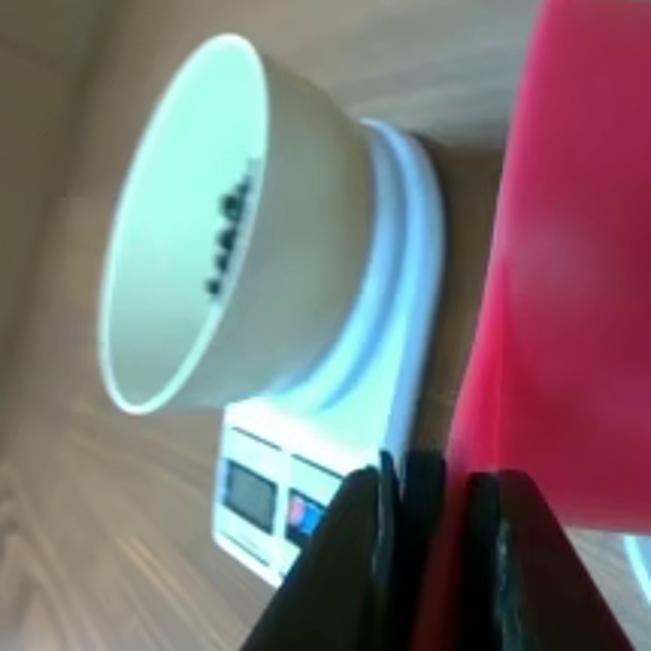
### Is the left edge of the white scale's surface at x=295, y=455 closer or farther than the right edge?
Farther

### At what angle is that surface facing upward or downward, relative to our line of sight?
2 degrees upward

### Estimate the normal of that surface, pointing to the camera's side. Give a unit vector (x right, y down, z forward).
[-0.88, -0.08, -0.48]

